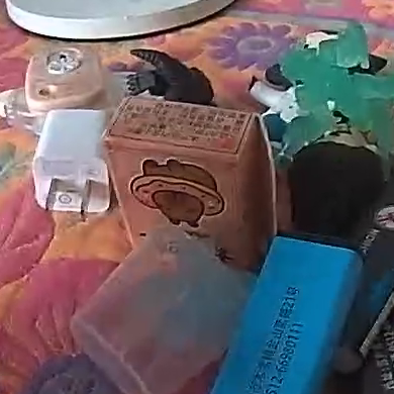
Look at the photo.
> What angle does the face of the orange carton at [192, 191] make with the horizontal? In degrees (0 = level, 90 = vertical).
83 degrees
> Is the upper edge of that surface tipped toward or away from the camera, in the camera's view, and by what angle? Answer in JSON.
{"direction": "toward", "degrees": 49}
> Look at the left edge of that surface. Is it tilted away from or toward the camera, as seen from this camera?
Away
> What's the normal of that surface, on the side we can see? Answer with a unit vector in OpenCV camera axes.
x=-0.31, y=0.72, z=-0.62
